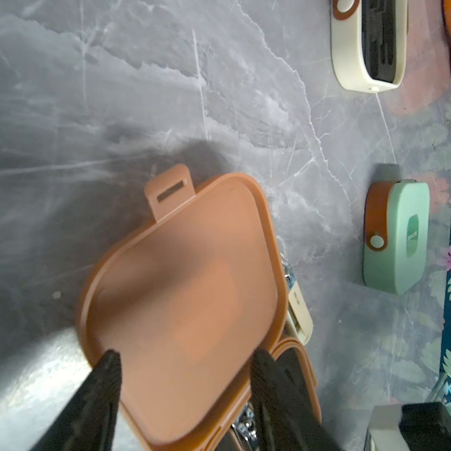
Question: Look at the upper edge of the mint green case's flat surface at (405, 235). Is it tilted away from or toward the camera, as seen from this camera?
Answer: Toward the camera

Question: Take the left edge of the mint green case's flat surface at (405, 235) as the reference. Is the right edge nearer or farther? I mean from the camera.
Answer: Farther

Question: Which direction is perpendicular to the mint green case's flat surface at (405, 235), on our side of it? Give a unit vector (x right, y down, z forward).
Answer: (0.68, 0.11, -0.72)

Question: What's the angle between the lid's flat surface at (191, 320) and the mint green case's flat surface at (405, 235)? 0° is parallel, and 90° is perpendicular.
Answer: 4°

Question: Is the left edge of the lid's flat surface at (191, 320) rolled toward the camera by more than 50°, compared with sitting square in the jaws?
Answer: No

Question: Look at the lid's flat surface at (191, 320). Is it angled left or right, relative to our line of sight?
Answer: Right

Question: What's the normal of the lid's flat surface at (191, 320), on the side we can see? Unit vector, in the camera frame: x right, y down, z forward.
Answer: (0.66, 0.05, -0.75)

